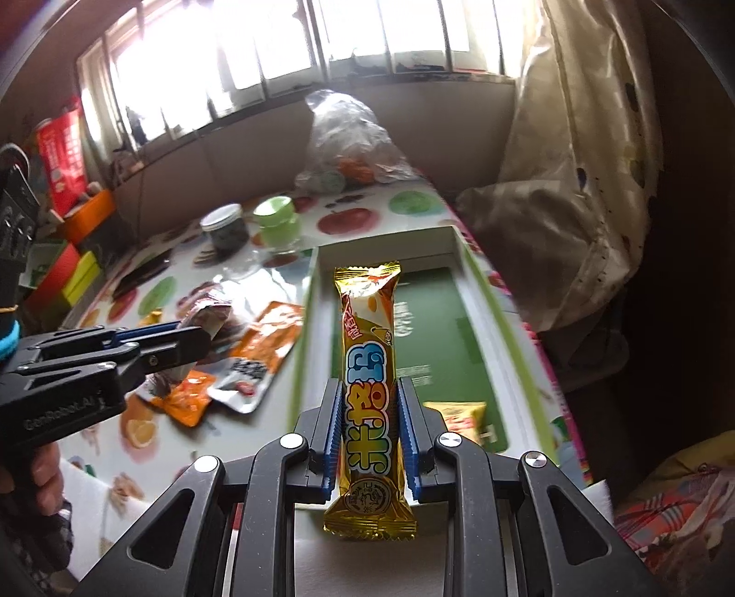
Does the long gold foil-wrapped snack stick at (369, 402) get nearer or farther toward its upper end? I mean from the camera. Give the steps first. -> Ends: upper (364, 263); lower (374, 540)
Axis, lower to upper (right, down, forward): (-0.03, -0.84, 0.55)
Result: Farther.
